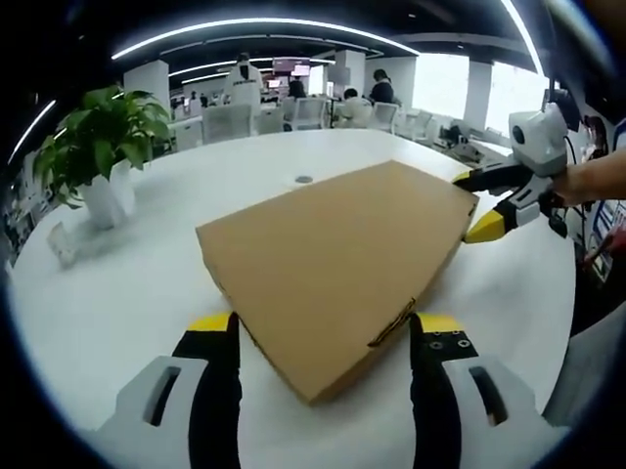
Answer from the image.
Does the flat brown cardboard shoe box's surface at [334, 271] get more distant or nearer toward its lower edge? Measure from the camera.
nearer
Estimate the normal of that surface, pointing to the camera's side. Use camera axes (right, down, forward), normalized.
[0.02, -0.77, -0.64]
